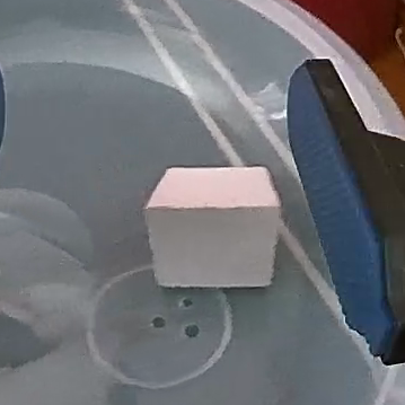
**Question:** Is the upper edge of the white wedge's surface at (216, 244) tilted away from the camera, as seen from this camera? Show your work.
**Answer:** Normal (right, down, forward): (-0.08, 0.77, -0.64)
Result: no

